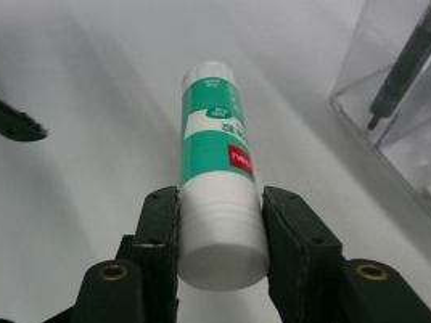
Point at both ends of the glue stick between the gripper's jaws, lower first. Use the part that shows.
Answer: (225, 290) and (205, 61)
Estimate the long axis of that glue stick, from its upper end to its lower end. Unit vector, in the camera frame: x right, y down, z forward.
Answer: (0.07, 0.73, -0.68)
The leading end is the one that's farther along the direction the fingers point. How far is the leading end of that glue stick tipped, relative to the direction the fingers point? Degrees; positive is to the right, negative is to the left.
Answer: -1
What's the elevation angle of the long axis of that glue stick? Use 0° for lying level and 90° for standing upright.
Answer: 13 degrees.
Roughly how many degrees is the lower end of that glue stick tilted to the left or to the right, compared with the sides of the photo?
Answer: 5 degrees right.
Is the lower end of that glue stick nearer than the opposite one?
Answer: Yes.
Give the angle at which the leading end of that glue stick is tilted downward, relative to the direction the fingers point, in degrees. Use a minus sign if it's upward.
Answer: -34
